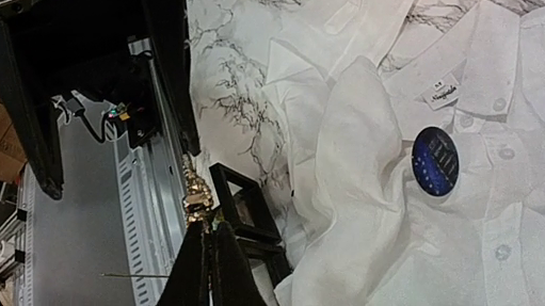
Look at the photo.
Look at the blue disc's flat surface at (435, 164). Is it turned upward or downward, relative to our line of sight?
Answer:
up
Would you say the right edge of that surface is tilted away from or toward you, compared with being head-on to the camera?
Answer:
away
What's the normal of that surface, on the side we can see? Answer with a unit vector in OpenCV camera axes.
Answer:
x=0.36, y=-0.19, z=-0.91
